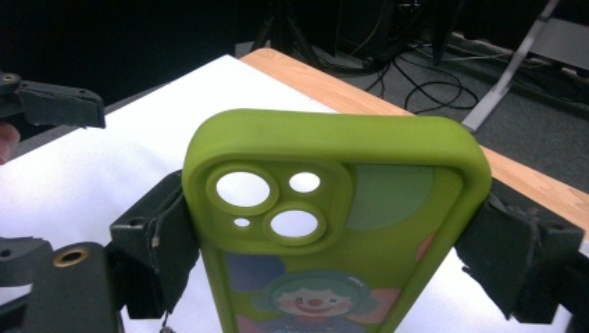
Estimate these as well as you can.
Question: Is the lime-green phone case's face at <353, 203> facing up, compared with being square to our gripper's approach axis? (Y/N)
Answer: N

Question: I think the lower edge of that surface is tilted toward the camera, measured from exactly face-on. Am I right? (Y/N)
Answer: N

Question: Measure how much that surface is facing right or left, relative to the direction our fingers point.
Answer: 0 deg

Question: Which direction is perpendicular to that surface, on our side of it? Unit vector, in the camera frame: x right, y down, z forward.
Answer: (0.00, 0.61, -0.79)

